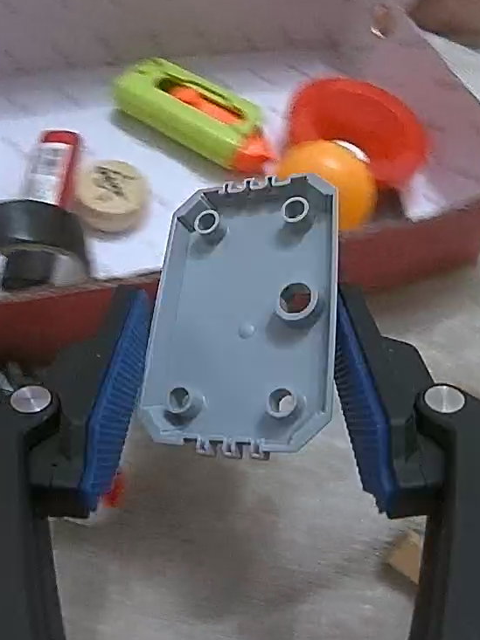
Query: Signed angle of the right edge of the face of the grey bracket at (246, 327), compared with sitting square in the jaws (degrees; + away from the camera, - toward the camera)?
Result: -18
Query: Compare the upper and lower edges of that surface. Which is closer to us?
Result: Lower.
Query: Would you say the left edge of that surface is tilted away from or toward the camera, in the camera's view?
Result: Away.
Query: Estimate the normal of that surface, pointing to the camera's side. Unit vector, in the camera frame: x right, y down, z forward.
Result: (-0.29, -0.33, -0.90)
